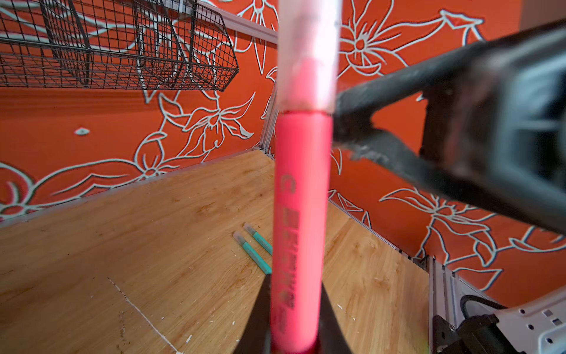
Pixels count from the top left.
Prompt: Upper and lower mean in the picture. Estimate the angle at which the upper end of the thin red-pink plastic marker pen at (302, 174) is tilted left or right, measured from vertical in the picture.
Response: 3 degrees right

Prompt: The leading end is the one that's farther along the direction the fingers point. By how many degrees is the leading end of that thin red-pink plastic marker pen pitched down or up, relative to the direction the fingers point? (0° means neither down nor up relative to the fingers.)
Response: 74 degrees up

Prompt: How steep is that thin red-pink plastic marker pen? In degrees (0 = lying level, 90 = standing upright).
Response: 64 degrees

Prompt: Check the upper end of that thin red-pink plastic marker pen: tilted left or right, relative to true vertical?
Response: Left

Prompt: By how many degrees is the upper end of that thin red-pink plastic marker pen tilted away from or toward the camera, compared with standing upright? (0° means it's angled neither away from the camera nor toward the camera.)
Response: 16 degrees away from the camera

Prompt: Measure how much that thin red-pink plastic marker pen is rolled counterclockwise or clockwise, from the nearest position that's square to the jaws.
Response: 2 degrees clockwise

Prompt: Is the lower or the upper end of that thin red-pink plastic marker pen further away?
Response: The lower end

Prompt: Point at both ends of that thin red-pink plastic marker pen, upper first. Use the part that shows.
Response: (310, 0) and (294, 353)

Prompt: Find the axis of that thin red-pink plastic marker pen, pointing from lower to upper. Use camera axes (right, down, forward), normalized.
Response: (0.03, -0.98, -0.22)

